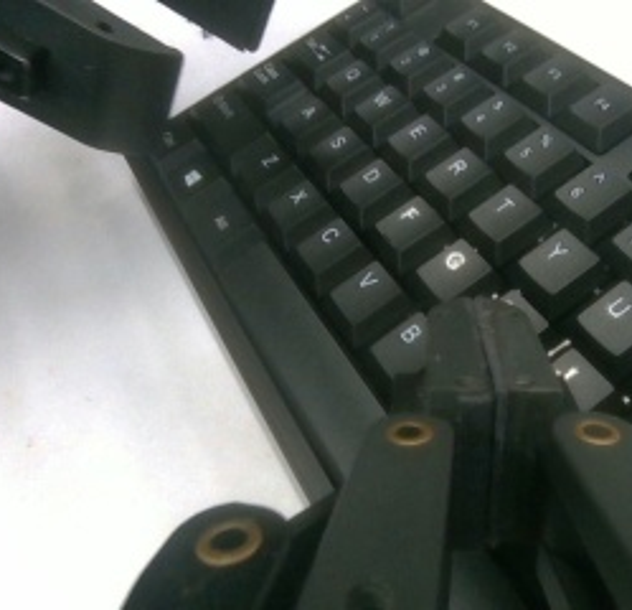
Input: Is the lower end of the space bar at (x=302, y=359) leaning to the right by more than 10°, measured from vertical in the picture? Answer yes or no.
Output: yes
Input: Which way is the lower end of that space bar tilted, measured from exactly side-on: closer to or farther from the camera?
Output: closer to the camera
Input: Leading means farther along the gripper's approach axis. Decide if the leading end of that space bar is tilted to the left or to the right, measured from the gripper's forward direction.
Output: to the left
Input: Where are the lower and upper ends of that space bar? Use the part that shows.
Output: (x=369, y=464) and (x=235, y=251)
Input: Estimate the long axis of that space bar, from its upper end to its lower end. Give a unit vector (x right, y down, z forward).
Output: [0.45, 0.65, -0.61]
